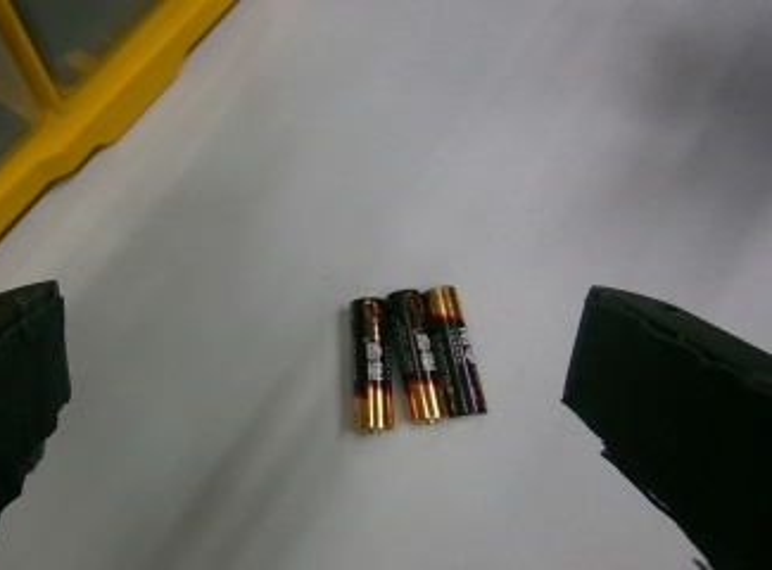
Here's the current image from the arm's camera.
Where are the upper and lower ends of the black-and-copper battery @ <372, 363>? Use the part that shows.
<369, 297> and <374, 431>

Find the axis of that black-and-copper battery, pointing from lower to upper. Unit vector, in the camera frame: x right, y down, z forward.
x=-0.05, y=-0.95, z=0.30

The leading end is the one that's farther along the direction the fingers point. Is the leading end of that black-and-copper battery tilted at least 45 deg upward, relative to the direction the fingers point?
Yes.

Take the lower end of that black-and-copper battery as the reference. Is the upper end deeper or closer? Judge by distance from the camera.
Deeper.

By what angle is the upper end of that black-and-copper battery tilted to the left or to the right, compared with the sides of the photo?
Left by 2 deg.

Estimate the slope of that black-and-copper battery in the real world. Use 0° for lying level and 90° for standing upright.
3 deg.

